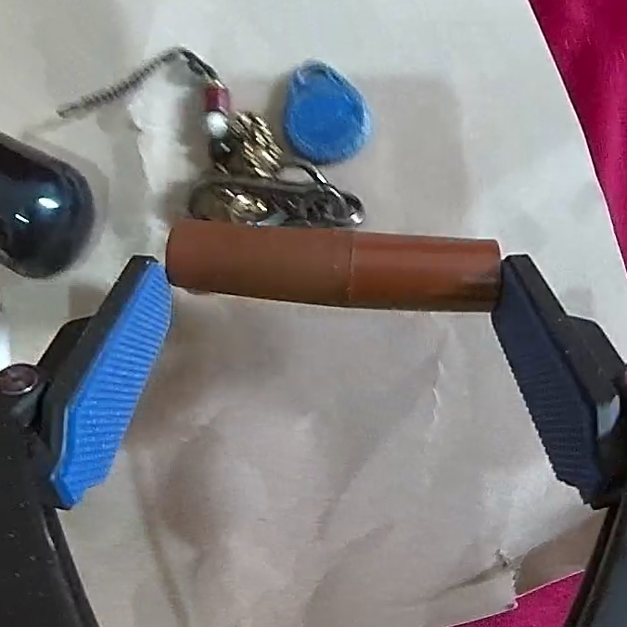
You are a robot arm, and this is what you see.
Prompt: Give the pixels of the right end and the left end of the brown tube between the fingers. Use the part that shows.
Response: (502, 282) and (165, 249)

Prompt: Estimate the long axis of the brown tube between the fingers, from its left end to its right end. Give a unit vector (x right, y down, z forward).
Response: [0.99, 0.11, -0.13]

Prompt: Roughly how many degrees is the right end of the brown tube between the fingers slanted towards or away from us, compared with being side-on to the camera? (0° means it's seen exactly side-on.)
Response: 6 deg towards.

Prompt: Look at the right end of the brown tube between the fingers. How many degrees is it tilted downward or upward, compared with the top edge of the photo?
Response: 6 deg down.

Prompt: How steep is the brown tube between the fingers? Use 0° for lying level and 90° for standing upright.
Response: 2 deg.

